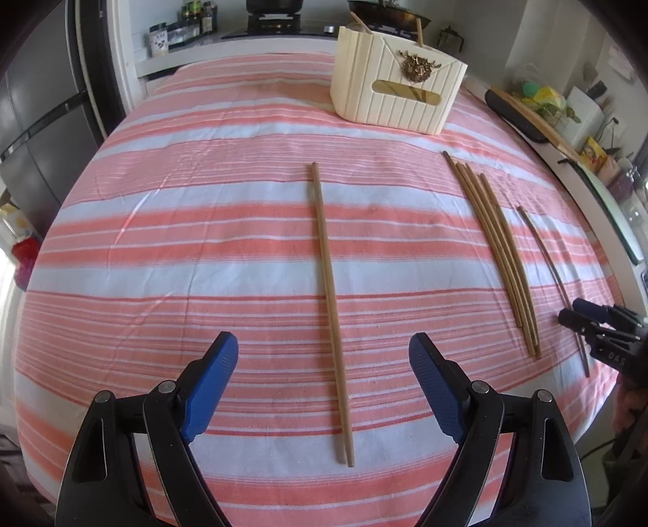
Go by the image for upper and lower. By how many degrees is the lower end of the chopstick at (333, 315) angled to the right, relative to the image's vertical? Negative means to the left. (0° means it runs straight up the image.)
7

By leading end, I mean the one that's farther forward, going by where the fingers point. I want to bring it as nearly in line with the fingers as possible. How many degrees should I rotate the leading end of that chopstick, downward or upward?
turn it down by 44 degrees

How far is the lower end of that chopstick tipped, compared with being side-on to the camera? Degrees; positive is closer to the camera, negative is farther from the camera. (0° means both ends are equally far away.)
29

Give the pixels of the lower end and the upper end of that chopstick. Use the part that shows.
(350, 467) and (314, 162)

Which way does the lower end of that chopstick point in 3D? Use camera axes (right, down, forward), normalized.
x=0.10, y=0.85, z=-0.52

